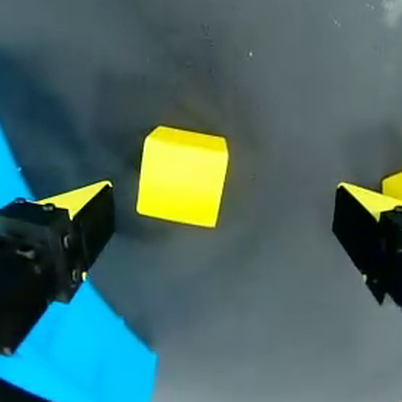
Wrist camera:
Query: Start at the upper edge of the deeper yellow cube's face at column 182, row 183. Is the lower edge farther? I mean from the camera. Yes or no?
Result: yes
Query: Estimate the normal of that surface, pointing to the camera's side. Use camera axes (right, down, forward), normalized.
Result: [0.02, 0.38, -0.93]
